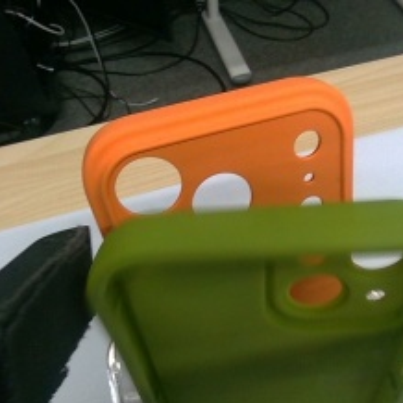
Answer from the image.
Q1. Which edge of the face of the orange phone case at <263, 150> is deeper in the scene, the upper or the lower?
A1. lower

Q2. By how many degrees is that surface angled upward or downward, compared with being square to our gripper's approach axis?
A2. 18 degrees down

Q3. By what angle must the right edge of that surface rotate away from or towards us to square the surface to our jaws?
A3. turn it 13 degrees towards us

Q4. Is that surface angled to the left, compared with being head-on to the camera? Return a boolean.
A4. false

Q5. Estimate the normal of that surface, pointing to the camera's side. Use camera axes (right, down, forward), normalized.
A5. (0.17, 0.52, -0.83)

